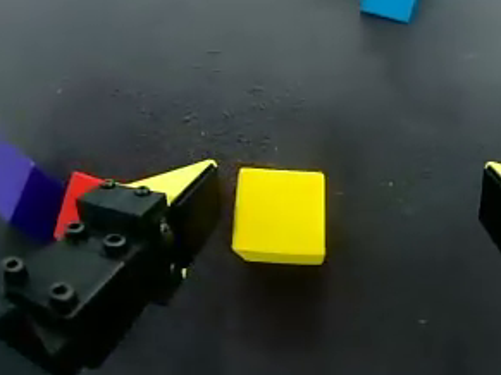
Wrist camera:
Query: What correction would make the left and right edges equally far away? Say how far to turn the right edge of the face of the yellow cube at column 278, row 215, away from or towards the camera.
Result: turn it away from the camera by 3°
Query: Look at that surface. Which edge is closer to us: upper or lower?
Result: lower
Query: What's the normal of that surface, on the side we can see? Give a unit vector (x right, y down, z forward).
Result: [-0.11, -0.34, -0.93]
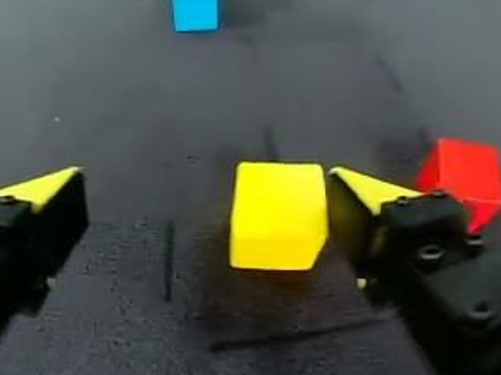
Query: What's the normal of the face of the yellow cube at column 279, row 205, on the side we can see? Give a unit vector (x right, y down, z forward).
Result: [0.05, -0.52, -0.85]
